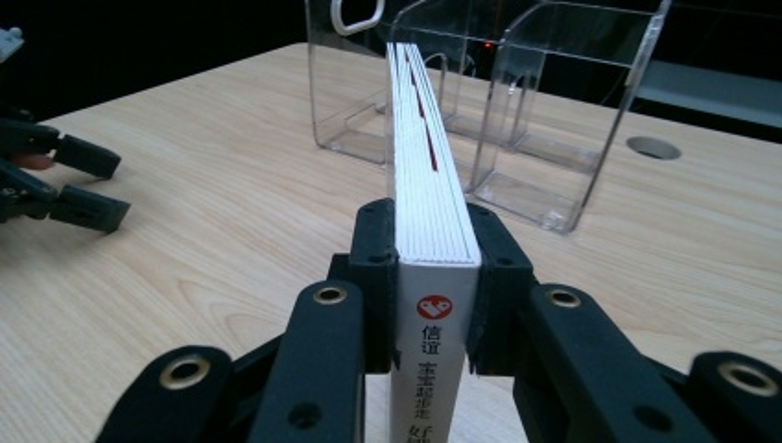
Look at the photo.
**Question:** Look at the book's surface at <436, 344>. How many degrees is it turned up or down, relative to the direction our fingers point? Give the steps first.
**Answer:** Normal (right, down, forward): x=0.02, y=0.49, z=-0.87
Fingers: x=-0.01, y=-0.31, z=0.95
Result: 11° down

